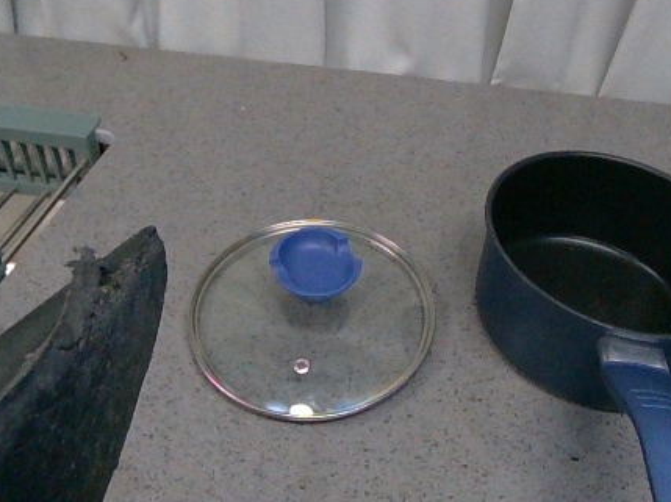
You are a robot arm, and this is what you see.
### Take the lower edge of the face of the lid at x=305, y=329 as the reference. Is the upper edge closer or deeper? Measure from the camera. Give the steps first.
Normal (right, down, forward): [0.03, -0.72, -0.69]
Result: Deeper

